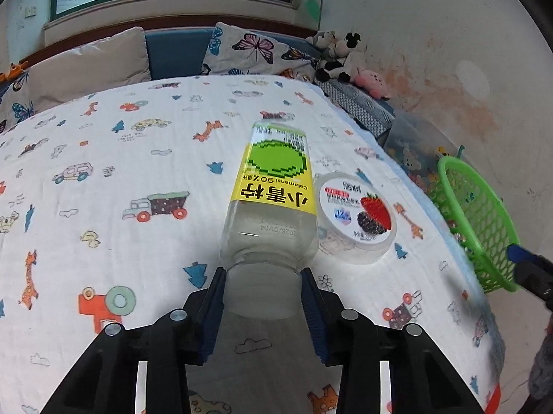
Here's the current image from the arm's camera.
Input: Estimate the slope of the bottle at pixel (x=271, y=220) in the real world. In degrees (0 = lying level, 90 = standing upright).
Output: 1°
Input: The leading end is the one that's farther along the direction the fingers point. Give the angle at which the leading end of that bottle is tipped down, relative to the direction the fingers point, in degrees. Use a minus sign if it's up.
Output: -37
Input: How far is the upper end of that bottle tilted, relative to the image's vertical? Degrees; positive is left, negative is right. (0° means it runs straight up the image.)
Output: -8
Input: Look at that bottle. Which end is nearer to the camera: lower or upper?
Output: Lower
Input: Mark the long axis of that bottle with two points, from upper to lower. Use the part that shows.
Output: (x=283, y=122) and (x=257, y=318)
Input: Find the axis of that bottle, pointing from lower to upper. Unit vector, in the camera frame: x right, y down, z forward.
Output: [0.09, -0.76, 0.65]
